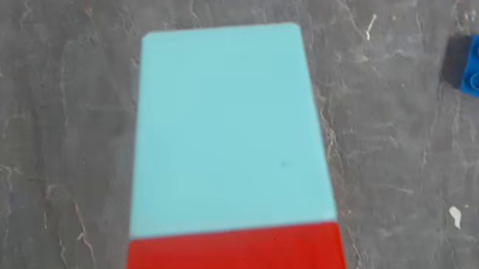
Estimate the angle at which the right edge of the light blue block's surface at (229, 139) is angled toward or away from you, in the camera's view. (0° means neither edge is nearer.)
toward by 3°
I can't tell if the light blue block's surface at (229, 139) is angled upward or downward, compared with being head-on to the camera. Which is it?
up
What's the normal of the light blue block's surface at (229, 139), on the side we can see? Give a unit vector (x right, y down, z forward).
x=-0.02, y=-0.51, z=-0.86
